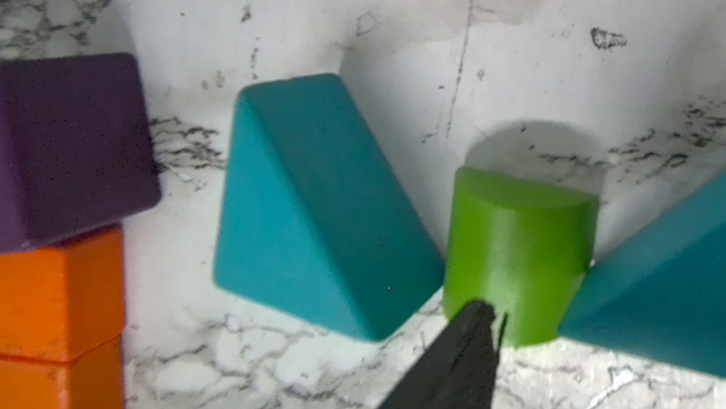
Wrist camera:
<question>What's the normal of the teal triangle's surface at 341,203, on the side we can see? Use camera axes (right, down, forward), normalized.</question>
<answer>[0.60, -0.42, -0.68]</answer>
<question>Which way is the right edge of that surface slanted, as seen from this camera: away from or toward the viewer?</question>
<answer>away</answer>
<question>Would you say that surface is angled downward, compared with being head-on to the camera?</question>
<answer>no</answer>
